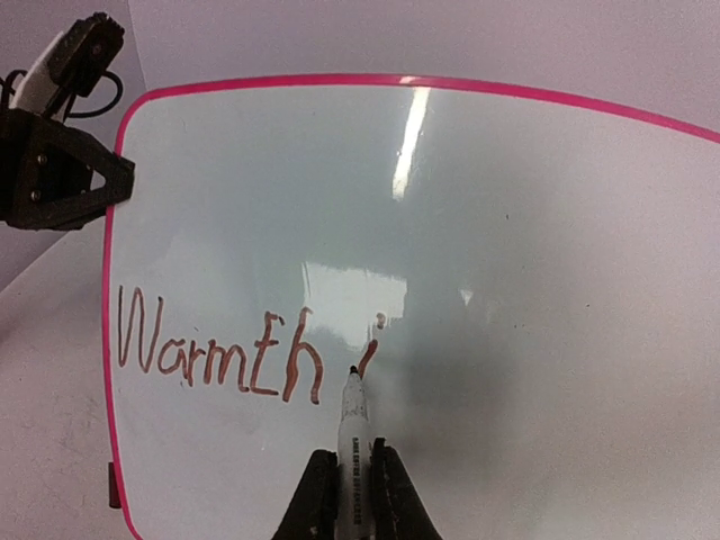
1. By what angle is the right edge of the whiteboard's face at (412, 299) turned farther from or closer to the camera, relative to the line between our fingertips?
11° closer
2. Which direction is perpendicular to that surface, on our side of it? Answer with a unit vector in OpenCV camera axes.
(-0.17, 0.04, -0.99)
